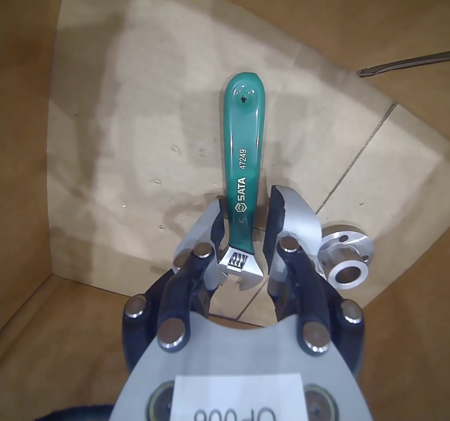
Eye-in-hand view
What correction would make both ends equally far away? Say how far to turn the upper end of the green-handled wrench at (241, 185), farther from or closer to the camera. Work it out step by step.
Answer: Ends: upper (245, 72); lower (237, 290)
Axis, lower to upper (right, down, forward): x=-0.01, y=-0.86, z=-0.51
Result: Turn it farther from the camera by 31 degrees.
